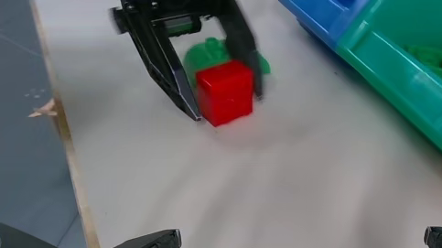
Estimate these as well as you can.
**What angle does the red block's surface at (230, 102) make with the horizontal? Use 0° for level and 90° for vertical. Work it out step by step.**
Normal (right, down, forward): x=0.45, y=0.49, z=-0.75
Up: x=-0.06, y=-0.81, z=-0.59
Result: 89°.

